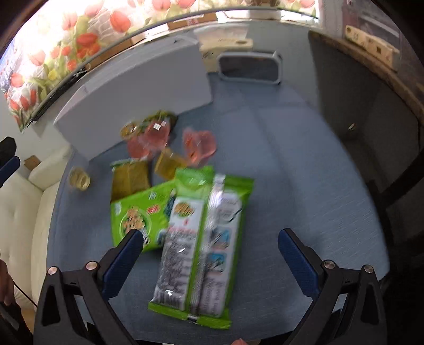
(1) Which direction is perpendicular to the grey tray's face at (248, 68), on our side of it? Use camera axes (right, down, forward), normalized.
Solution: (-0.39, 0.79, -0.47)
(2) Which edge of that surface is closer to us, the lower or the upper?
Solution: upper
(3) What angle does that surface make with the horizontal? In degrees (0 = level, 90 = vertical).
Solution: 88 degrees
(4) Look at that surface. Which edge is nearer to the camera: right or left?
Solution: right
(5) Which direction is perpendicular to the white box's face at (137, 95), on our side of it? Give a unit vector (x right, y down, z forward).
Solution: (0.33, 0.75, -0.57)
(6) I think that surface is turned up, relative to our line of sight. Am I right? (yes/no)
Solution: no
